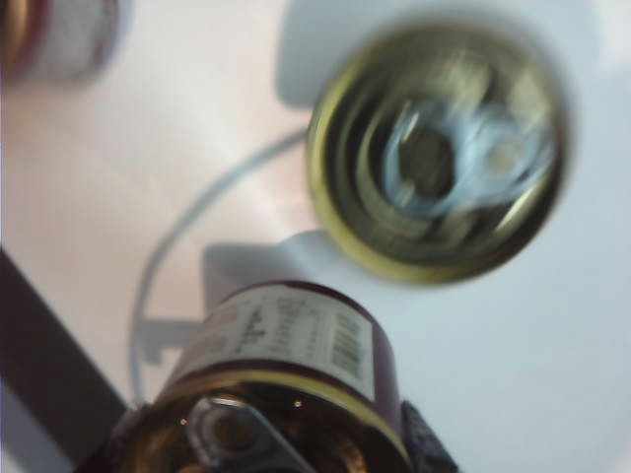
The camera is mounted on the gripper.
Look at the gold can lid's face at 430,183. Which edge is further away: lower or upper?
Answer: Lower.
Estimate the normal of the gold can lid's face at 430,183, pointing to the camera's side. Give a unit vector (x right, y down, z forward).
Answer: [-0.15, 0.30, -0.94]
